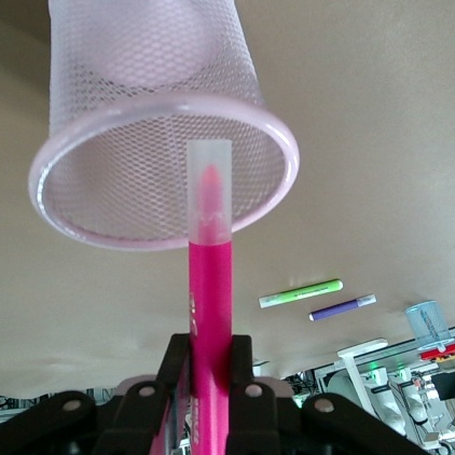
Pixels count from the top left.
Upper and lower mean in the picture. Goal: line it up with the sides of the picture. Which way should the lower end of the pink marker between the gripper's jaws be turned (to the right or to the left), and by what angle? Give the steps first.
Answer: Ends: lower x=210, y=454; upper x=210, y=140
Result: 0°
